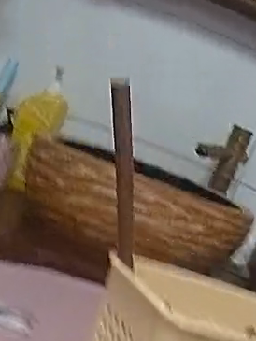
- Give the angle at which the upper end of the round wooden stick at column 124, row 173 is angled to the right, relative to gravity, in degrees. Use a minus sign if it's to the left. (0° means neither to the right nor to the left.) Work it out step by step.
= Ends: upper column 120, row 78; lower column 126, row 268
Axis, lower to upper (right, down, forward): x=-0.01, y=-0.98, z=-0.18
Up: x=0.36, y=-0.93, z=-0.09
Result: -21
